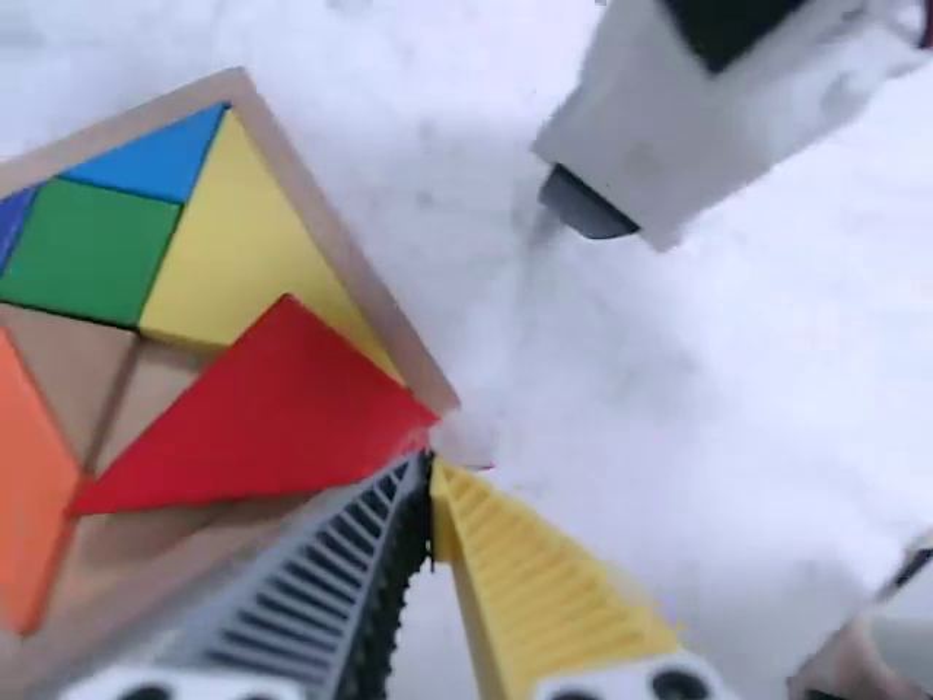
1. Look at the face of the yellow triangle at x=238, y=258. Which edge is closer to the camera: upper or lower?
Lower.
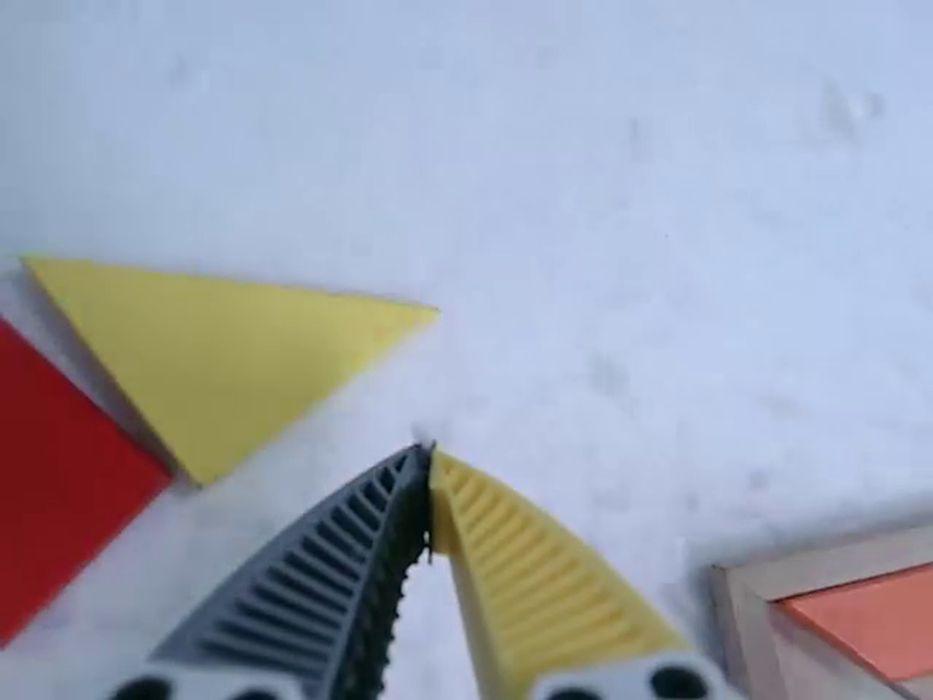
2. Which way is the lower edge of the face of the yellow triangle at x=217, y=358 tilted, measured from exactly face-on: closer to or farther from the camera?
Closer.
